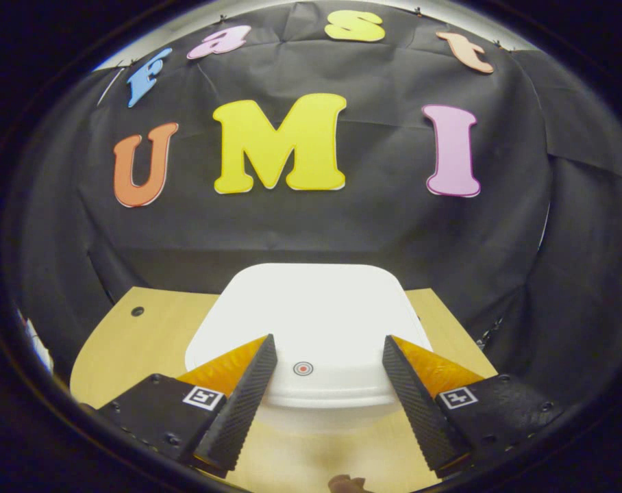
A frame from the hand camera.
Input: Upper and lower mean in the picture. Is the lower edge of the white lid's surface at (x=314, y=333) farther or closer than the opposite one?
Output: closer
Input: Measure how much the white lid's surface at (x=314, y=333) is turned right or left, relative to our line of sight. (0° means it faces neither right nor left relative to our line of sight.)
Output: 0 degrees
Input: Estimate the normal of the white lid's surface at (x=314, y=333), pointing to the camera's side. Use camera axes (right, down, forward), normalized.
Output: [0.00, -0.89, -0.45]
